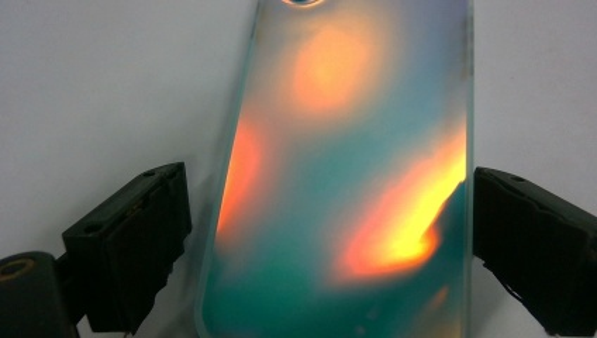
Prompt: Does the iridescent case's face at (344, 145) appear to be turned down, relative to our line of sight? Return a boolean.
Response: False

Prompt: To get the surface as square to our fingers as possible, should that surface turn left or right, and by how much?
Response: Turn it 1 deg right

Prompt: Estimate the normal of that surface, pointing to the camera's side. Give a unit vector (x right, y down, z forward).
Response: x=-0.01, y=-0.24, z=-0.97

